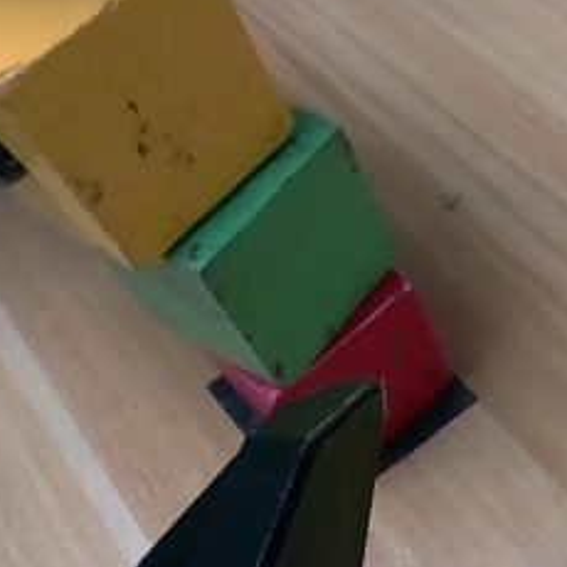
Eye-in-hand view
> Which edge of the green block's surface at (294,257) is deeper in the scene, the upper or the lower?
Lower
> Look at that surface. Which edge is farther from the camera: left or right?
Right
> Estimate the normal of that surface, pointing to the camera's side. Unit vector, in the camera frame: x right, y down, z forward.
[0.66, 0.36, -0.66]
